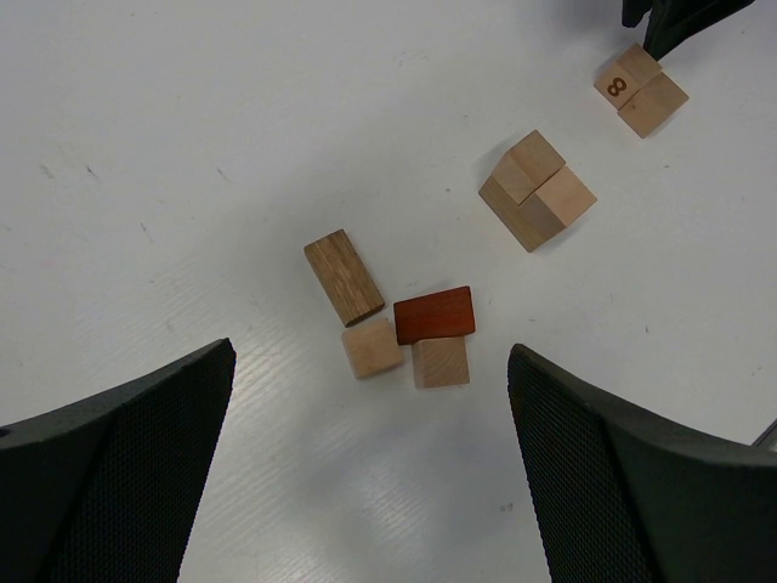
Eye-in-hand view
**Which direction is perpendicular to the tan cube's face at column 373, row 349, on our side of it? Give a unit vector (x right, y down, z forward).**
[0.08, -0.16, -0.98]

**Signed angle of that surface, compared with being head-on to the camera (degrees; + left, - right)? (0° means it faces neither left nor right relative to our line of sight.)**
-3

